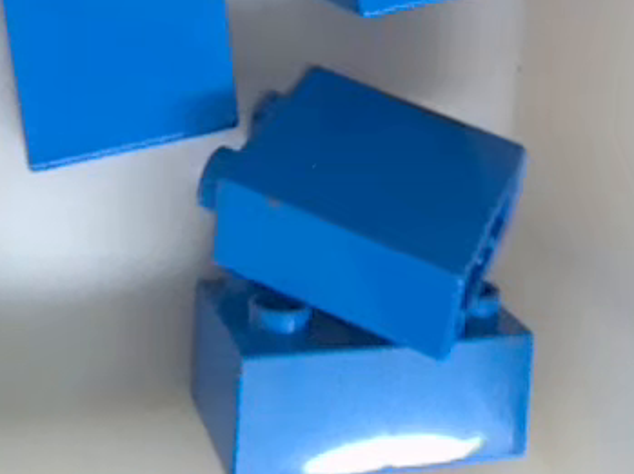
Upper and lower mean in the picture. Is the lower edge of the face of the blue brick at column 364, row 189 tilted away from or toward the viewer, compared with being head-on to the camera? Toward the viewer
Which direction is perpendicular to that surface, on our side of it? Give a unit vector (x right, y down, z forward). (0.04, -0.60, -0.80)
